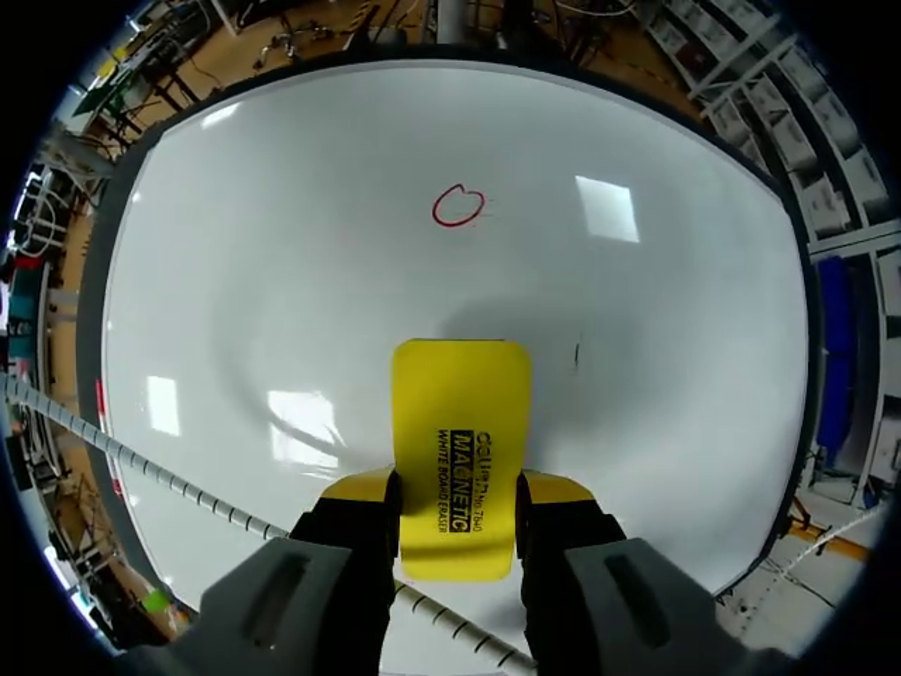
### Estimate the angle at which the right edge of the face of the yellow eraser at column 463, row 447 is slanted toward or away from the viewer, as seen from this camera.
away from the viewer by 3 deg

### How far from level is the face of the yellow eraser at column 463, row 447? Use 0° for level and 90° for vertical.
3 deg

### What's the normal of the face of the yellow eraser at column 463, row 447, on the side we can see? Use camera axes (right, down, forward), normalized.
(0.00, -0.08, -1.00)

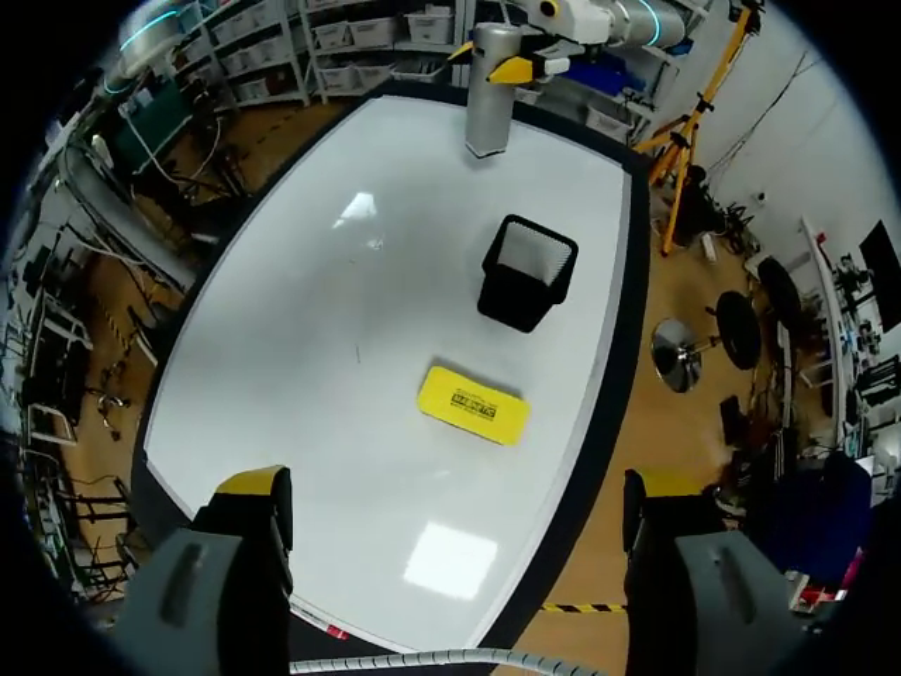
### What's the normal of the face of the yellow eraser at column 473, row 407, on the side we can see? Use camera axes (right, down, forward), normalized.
(0.02, -0.31, -0.95)

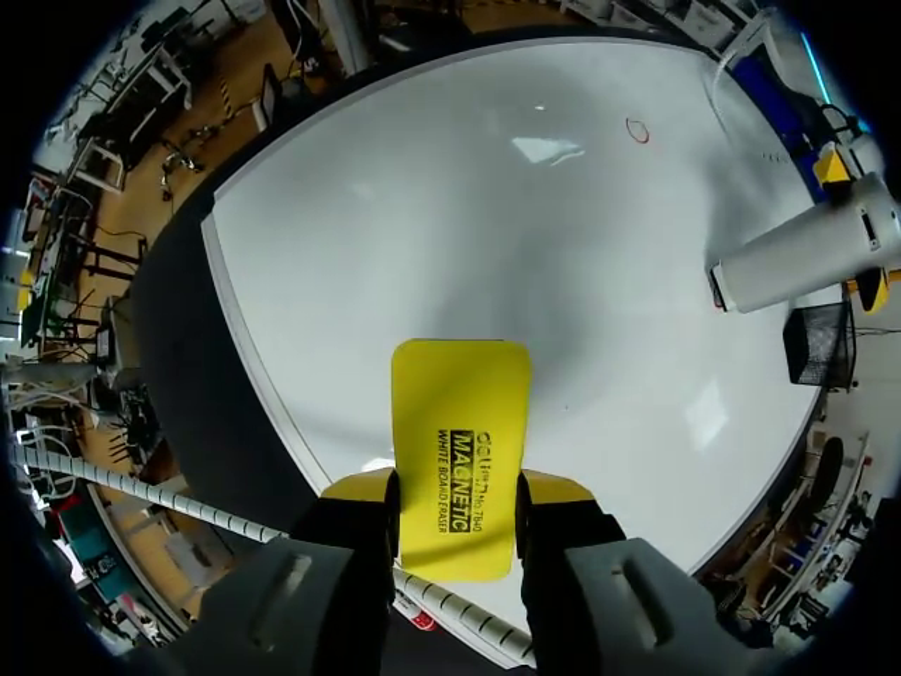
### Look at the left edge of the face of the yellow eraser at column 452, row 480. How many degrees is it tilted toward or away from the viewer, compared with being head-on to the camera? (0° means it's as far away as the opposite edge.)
away from the viewer by 5 deg

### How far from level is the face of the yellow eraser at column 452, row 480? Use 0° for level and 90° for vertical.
4 deg

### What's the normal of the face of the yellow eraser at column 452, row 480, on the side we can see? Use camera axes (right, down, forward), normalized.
(-0.08, 0.00, -1.00)

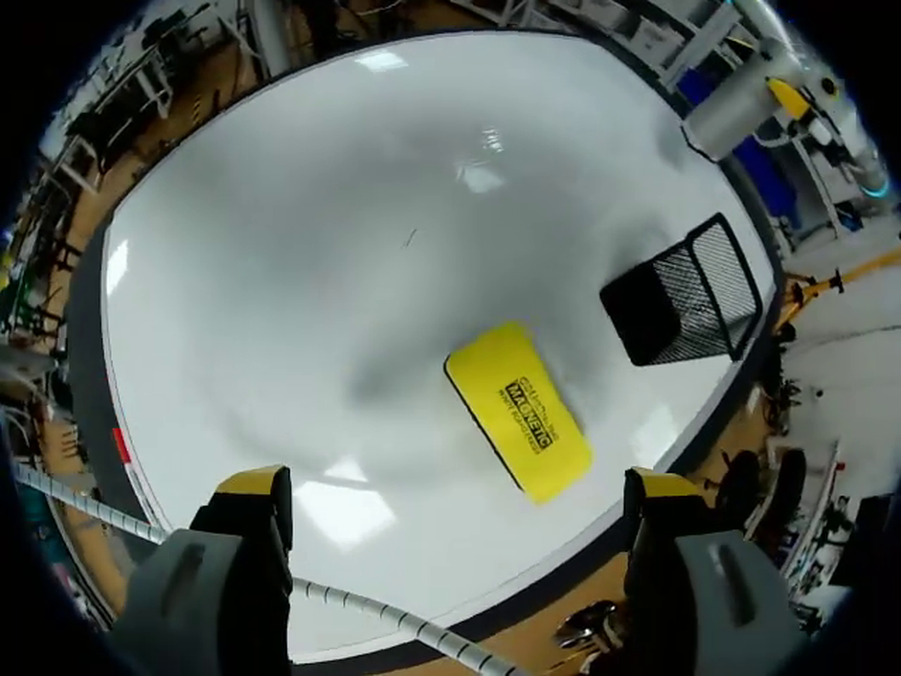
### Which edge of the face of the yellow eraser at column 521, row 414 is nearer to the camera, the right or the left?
the left edge

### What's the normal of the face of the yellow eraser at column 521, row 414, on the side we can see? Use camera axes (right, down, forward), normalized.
(0.12, -0.16, -0.98)

